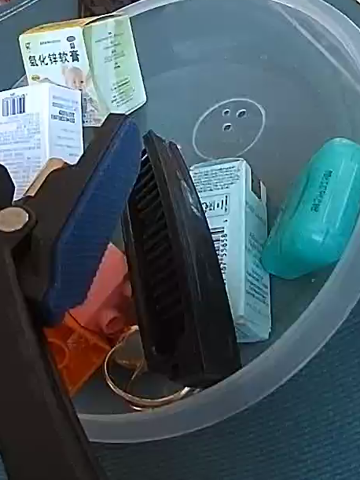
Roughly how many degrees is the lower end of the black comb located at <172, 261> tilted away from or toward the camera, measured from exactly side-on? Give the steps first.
Ends: lower <201, 387>; upper <151, 132>
Axis, upper to lower (right, down, forward): x=0.15, y=0.83, z=-0.53
Result: Toward the camera by 32°

